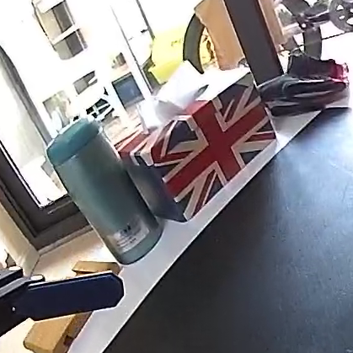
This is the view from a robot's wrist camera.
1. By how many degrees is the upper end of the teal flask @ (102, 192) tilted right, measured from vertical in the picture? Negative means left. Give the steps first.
Ends: upper (64, 128); lower (144, 254)
Result: -32
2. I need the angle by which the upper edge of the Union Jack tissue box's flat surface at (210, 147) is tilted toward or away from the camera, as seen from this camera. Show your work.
Normal (right, down, forward): x=0.51, y=0.09, z=-0.86
Result: Toward by 4°
